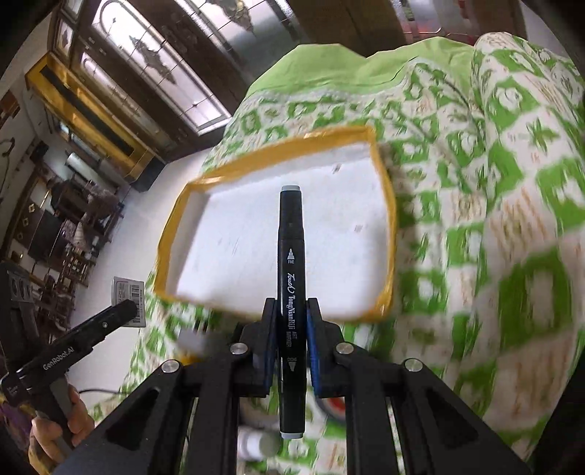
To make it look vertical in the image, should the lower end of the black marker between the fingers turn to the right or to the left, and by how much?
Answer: 0°
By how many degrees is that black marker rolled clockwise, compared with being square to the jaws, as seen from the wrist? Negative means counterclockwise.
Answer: 0
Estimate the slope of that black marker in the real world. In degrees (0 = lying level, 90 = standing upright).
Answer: 6°
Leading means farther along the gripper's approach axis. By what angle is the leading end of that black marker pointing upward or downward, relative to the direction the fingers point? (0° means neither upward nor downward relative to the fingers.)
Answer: up by 55°
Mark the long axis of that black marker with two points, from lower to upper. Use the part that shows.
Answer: (291, 438) and (292, 185)
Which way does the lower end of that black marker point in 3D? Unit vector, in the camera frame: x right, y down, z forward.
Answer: [0.00, 0.92, -0.39]
